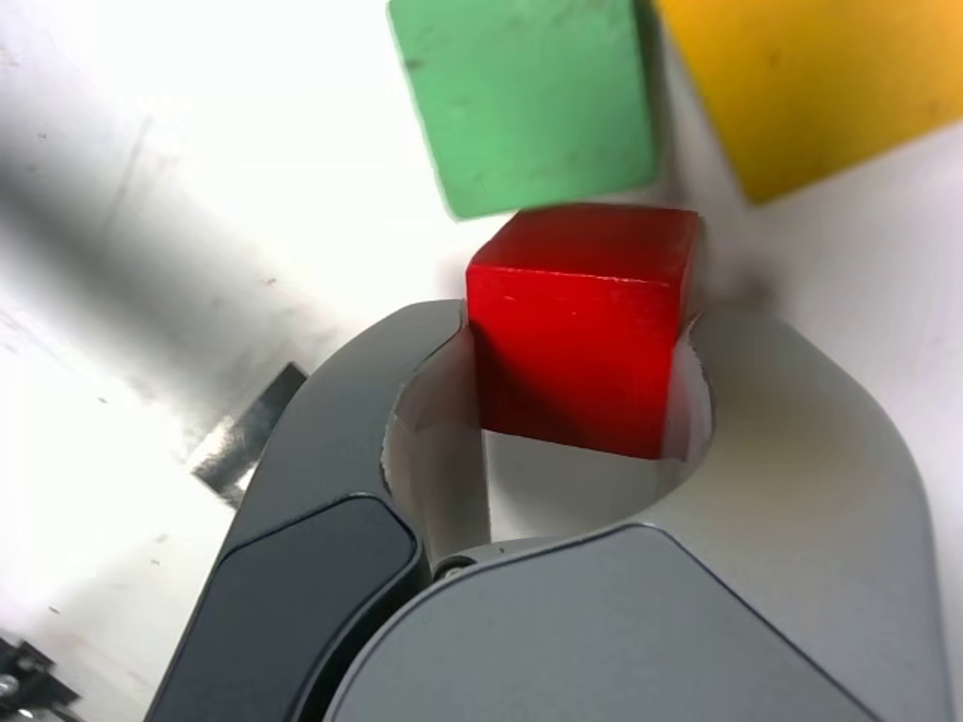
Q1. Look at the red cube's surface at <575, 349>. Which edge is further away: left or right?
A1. Left.

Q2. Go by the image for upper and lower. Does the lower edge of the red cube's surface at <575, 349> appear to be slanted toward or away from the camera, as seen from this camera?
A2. Away.

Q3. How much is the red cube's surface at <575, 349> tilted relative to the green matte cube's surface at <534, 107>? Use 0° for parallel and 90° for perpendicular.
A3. 4°.

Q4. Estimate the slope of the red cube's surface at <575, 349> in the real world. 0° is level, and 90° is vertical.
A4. 3°.

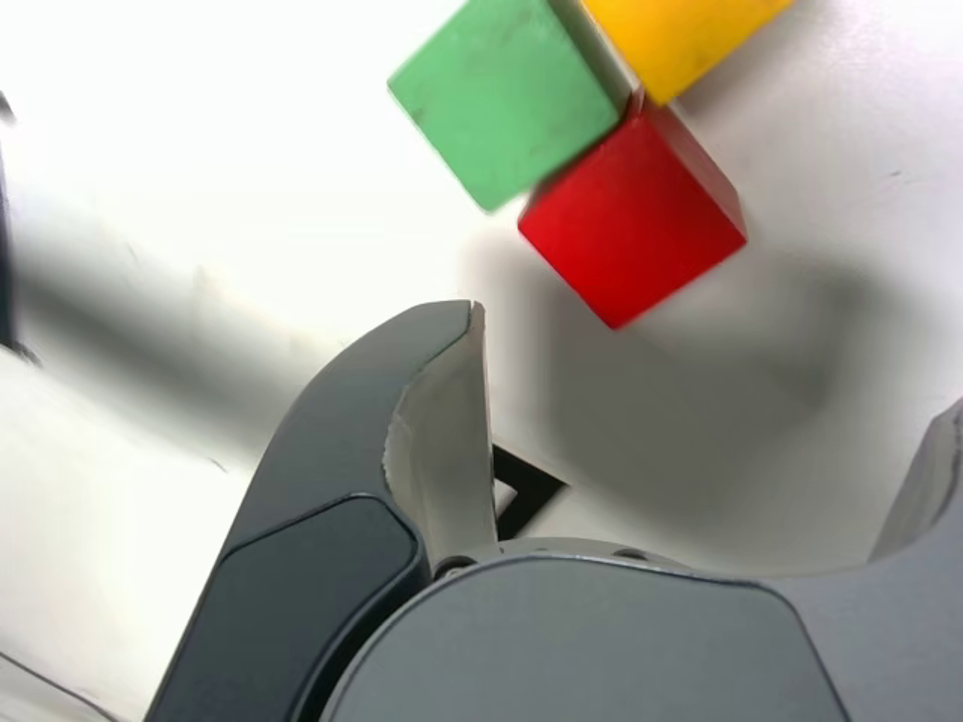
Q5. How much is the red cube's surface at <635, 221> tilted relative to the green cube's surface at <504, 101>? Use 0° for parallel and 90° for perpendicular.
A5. 1°.

